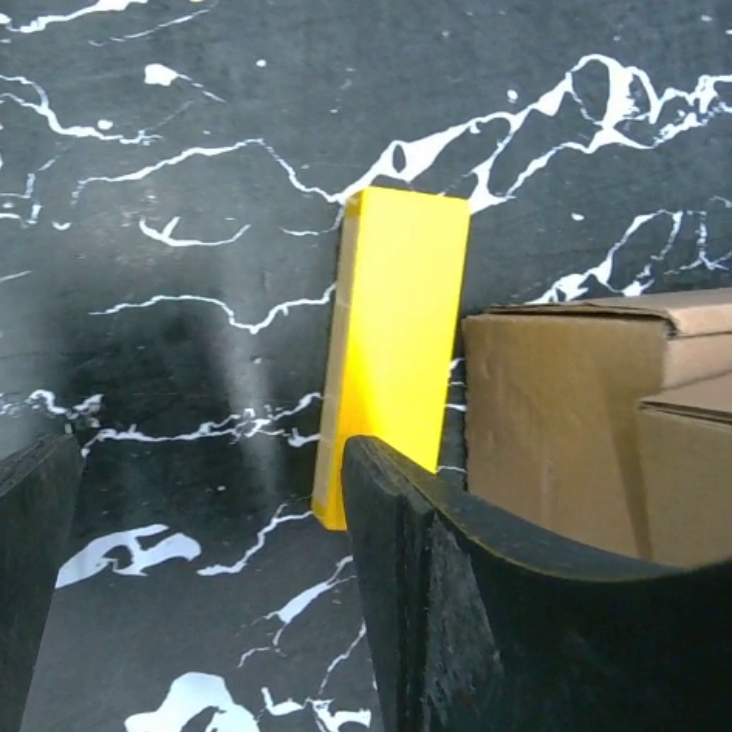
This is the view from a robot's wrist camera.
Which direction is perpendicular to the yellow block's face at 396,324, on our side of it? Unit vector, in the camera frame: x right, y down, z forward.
(0.39, 0.11, -0.92)

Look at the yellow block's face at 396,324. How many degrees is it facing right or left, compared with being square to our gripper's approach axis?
13° right

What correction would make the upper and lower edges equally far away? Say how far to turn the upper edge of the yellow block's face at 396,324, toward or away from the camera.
turn it 3° away from the camera

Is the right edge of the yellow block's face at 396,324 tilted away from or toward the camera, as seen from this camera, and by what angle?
26° away

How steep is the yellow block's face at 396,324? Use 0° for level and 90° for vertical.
1°

